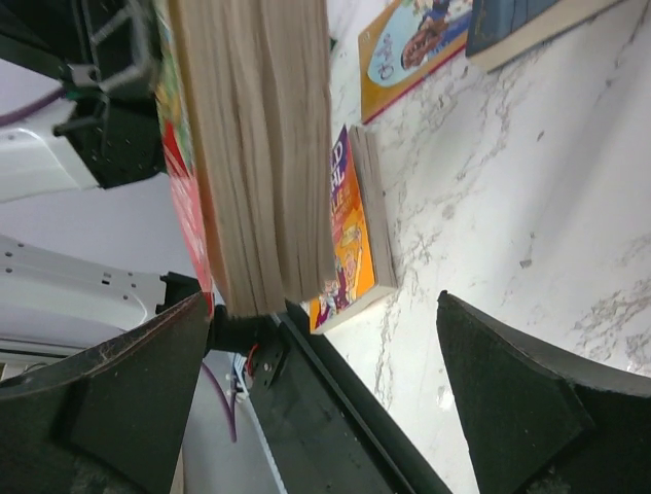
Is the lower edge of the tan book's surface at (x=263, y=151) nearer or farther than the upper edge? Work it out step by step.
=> Normal (right, down, forward): x=0.41, y=0.38, z=-0.83
Result: Farther.
